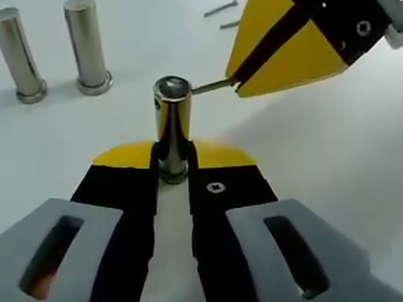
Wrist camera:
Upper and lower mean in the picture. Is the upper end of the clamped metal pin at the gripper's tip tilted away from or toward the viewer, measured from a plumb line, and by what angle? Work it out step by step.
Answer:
Ends: upper (173, 76); lower (174, 184)
Axis, lower to upper (right, down, forward): [0.06, -0.60, -0.80]
Up: [0.09, -0.52, -0.85]
Result: away from the viewer by 5°
